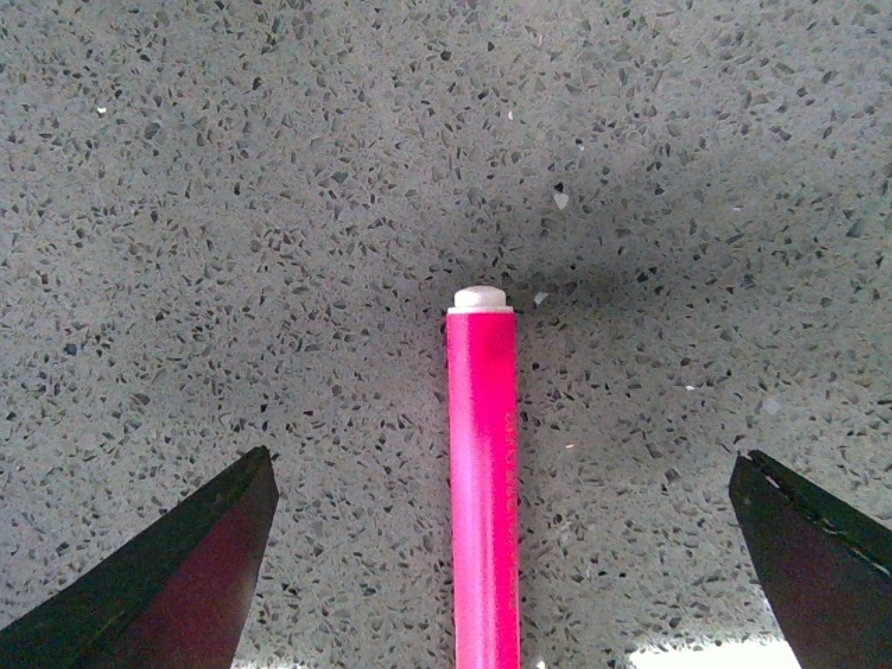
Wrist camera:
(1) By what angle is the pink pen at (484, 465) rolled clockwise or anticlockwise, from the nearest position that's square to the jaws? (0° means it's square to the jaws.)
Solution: 3° anticlockwise
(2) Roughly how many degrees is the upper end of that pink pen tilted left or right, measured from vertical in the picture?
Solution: 1° left
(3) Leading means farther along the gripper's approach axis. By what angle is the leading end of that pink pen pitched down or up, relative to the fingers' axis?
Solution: 63° up
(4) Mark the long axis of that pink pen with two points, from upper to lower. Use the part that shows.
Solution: (480, 287) and (488, 668)
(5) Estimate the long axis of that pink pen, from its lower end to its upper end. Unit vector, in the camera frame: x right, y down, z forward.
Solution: [-0.03, -1.00, -0.05]
